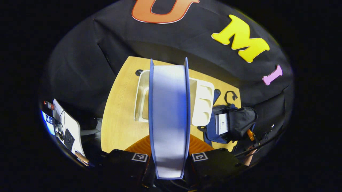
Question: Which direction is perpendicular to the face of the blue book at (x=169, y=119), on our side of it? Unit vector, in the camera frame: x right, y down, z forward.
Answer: [0.02, -0.19, -0.98]

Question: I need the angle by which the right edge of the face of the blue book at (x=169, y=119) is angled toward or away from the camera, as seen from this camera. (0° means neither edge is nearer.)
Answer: 0°

